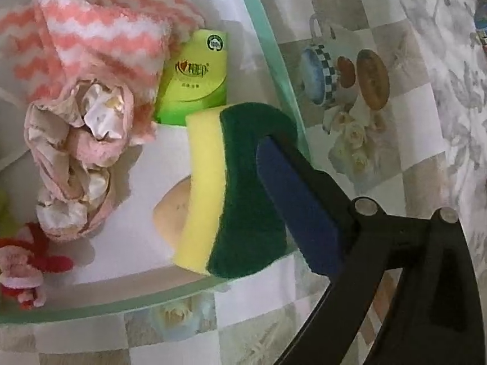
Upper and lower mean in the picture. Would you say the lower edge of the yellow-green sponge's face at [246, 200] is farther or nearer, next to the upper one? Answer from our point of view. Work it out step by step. Normal (right, down, forward): (0.78, 0.07, -0.62)
Result: Farther.
